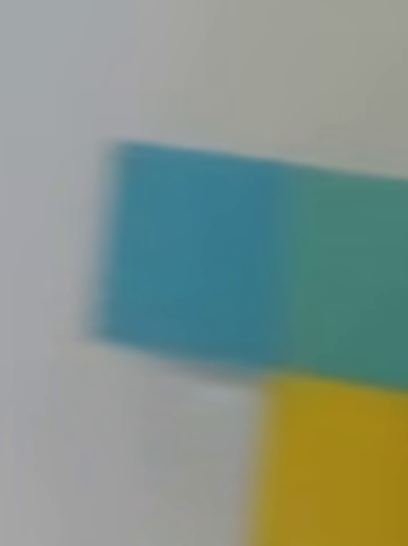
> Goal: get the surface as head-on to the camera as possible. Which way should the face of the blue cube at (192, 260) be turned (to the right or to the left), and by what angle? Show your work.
Normal (right, down, forward): (-0.59, -0.12, -0.80)
Result: turn it 37 deg right
